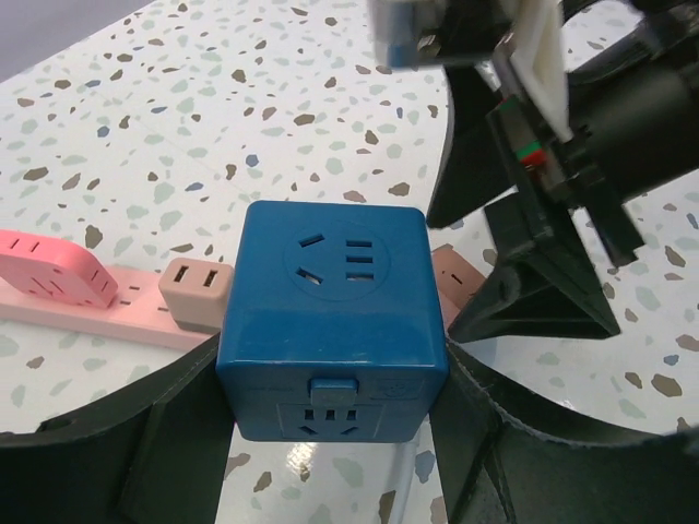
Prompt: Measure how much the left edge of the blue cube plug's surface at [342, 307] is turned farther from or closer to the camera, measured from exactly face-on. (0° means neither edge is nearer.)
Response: Closer by 3 degrees

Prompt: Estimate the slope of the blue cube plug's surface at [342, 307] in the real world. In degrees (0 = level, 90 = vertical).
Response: 10 degrees

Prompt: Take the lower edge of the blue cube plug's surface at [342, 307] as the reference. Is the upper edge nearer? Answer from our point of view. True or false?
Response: False

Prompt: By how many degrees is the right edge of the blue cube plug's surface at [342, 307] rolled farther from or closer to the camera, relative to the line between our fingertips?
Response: Farther by 3 degrees

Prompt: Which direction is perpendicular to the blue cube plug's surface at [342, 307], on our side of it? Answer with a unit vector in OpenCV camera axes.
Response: (0.06, -0.65, -0.76)

